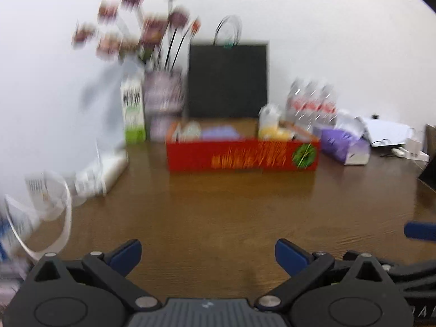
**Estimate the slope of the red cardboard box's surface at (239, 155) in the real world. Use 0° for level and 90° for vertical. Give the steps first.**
Normal (right, down, forward): (0.07, 0.40, -0.91)
Up: (0.00, -0.93, -0.36)
Result: 87 degrees.

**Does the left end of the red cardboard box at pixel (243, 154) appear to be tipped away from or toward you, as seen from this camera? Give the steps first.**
Ends: left (166, 157); right (320, 155)
Axis, right to left (right, down, forward): (-0.99, 0.04, -0.10)
Result: Toward me.

